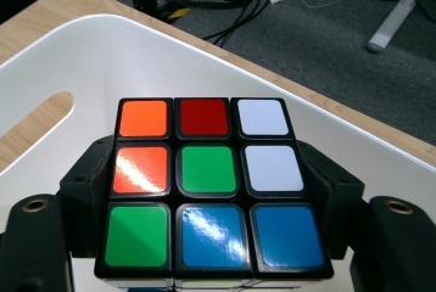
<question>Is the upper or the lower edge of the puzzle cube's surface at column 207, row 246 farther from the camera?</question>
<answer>Upper</answer>
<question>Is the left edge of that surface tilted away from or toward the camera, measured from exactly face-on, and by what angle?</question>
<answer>Toward by 4 deg</answer>
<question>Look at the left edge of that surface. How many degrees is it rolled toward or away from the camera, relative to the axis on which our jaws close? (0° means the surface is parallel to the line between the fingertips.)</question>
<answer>Away by 2 deg</answer>
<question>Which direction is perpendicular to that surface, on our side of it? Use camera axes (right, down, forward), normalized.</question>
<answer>(0.10, -0.60, -0.80)</answer>
